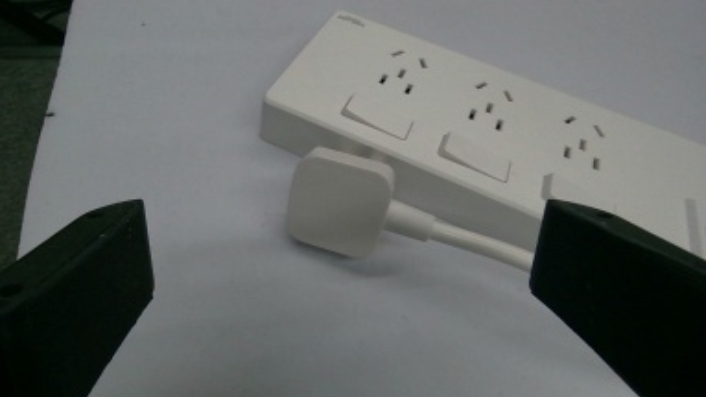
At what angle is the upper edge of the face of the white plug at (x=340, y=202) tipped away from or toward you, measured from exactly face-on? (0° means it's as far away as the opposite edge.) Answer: 23° toward.
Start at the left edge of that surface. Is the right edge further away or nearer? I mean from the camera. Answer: Nearer.
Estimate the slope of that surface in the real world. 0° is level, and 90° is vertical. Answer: 61°.
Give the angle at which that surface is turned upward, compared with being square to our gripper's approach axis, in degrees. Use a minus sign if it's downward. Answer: -7
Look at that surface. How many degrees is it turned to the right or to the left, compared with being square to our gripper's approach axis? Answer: 14° left.
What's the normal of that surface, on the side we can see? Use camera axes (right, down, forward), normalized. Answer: x=-0.16, y=0.37, z=-0.92
